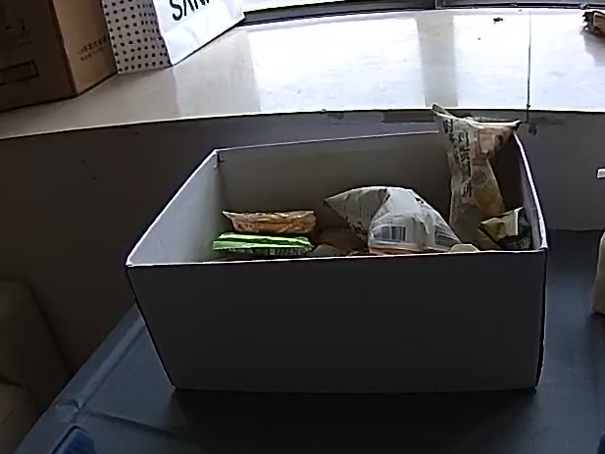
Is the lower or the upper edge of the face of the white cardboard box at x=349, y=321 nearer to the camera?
The upper edge.
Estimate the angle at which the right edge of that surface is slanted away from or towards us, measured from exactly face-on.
Towards us by 10 degrees.
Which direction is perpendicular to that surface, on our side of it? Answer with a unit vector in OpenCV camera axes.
[-0.20, 0.50, -0.84]
